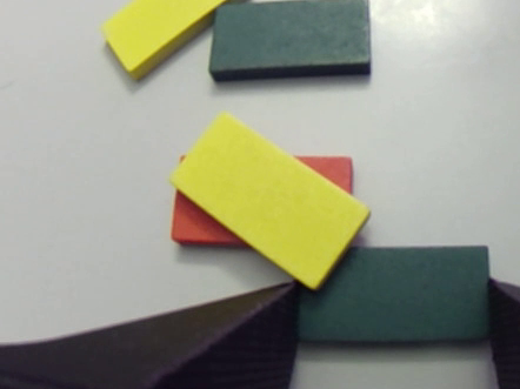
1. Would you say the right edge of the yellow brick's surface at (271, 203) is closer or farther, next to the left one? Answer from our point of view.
closer
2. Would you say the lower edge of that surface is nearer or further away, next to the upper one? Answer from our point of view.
nearer
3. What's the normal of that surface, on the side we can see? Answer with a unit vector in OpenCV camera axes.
(-0.16, -0.27, -0.95)
